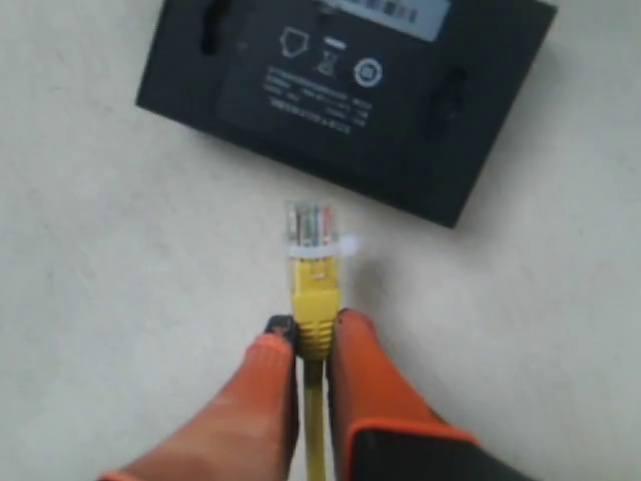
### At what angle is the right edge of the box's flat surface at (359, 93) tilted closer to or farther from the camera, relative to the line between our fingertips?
Closer to the camera by 8°

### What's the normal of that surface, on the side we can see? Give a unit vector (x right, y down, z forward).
[-0.12, 0.28, -0.95]

